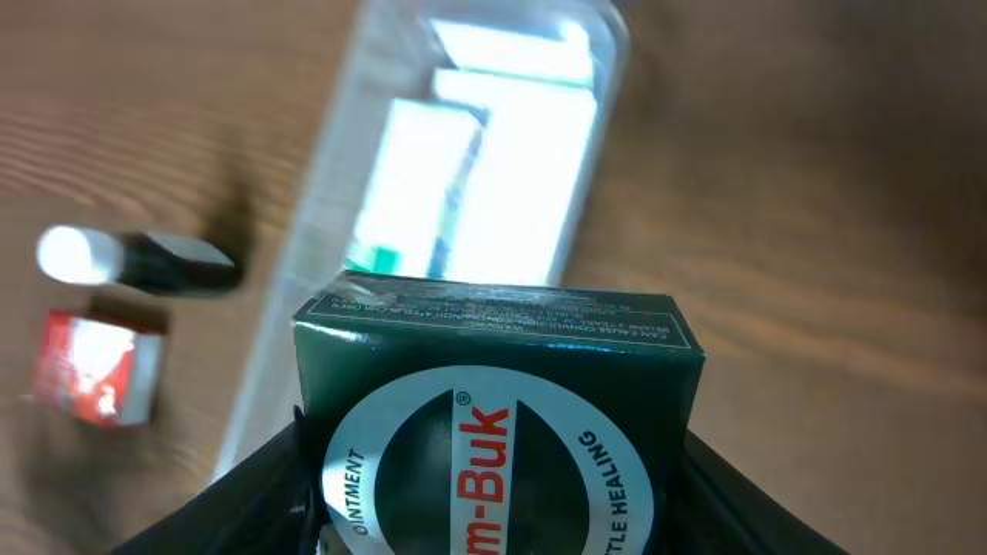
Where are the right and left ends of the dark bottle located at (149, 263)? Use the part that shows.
(242, 274) and (36, 250)
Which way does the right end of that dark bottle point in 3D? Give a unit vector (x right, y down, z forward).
[0.38, 0.09, 0.92]
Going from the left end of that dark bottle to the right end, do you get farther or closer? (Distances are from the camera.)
Farther.
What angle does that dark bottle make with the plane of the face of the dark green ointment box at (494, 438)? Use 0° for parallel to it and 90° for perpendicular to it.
63°.
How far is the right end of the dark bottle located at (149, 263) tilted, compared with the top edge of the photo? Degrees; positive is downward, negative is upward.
7
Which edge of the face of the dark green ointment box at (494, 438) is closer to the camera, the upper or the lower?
Upper.
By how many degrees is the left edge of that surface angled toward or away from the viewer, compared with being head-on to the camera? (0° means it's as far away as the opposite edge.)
7° away.
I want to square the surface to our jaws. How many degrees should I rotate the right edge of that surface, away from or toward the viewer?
Turn it 6° away from the viewer.
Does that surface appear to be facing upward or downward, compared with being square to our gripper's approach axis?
Up.
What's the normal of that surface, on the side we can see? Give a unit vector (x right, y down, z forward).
[-0.10, 0.27, -0.96]
